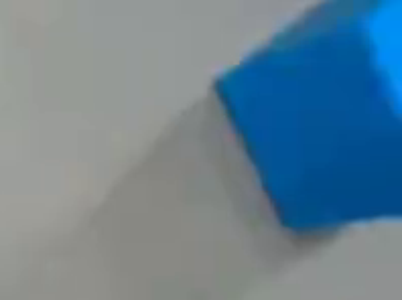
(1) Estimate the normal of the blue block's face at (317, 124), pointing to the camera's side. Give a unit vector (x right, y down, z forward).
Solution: [-0.69, 0.48, -0.54]
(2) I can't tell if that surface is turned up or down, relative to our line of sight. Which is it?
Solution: down
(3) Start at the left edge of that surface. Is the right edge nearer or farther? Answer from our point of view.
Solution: nearer
